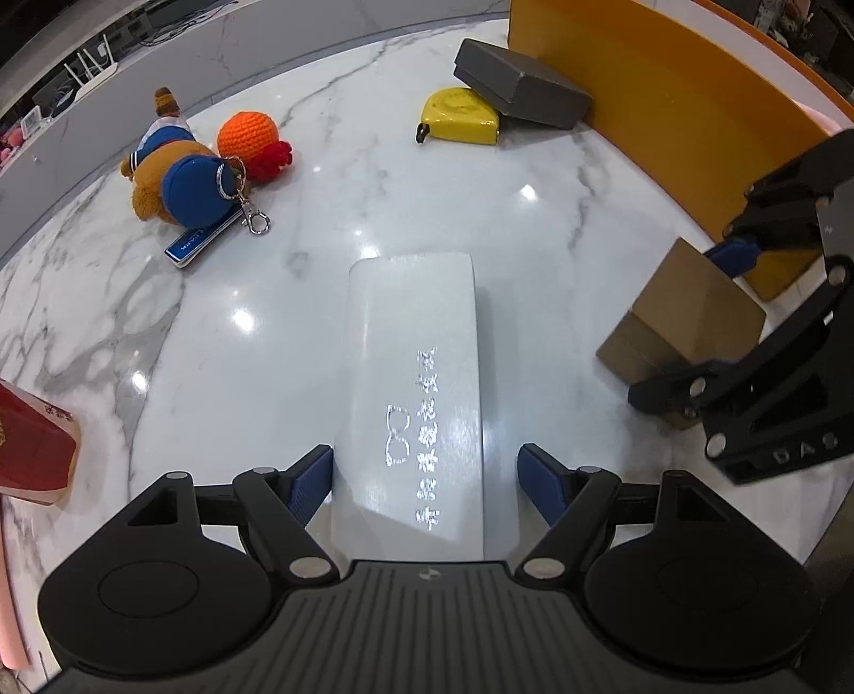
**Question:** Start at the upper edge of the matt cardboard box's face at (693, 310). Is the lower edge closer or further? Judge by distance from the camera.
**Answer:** closer

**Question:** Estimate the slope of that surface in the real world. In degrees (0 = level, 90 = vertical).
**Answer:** 2 degrees

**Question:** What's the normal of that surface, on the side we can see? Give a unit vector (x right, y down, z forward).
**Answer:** (-0.05, -0.39, -0.92)

